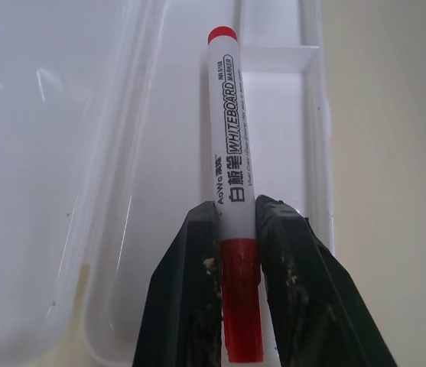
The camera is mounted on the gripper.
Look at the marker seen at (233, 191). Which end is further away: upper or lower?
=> the upper end
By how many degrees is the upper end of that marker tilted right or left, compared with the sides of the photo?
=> 4 deg left
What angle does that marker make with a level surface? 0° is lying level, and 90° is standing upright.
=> 5 deg
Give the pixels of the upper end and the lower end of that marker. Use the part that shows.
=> (221, 26) and (244, 361)
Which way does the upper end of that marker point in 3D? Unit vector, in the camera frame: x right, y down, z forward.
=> [-0.04, -0.91, 0.41]
